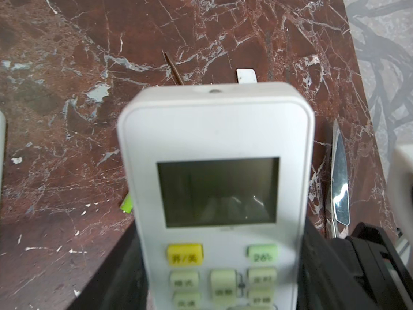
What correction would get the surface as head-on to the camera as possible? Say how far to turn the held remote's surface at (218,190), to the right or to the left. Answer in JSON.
{"turn": "none", "degrees": 0}

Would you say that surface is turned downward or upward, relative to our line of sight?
down

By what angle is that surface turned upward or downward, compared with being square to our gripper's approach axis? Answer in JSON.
{"direction": "up", "degrees": 7}

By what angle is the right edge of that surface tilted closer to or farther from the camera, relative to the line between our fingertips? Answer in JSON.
{"direction": "farther", "degrees": 1}

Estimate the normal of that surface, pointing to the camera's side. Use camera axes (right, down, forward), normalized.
[-0.04, 0.55, -0.84]

